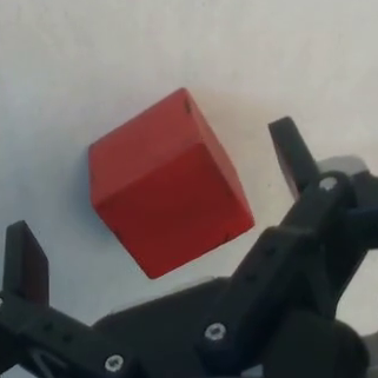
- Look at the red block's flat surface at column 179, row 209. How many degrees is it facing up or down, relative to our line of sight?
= 33 degrees down
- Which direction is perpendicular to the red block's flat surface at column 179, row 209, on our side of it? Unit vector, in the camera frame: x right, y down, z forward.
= x=0.12, y=0.52, z=-0.85
